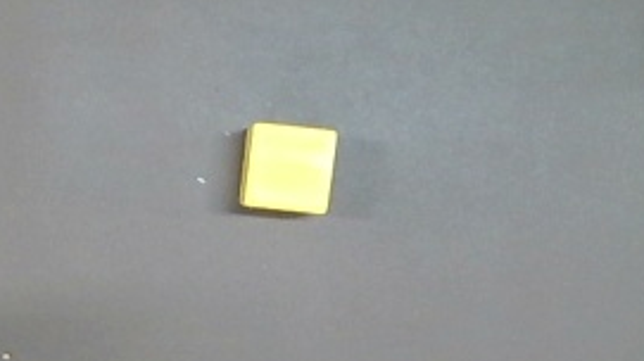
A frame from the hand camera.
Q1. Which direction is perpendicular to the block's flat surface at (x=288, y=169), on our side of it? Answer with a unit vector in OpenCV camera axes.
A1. x=0.13, y=0.00, z=-0.99

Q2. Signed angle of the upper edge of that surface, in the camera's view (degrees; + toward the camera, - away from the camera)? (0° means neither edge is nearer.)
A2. 0

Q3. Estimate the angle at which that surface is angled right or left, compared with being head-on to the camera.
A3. Right by 5°.

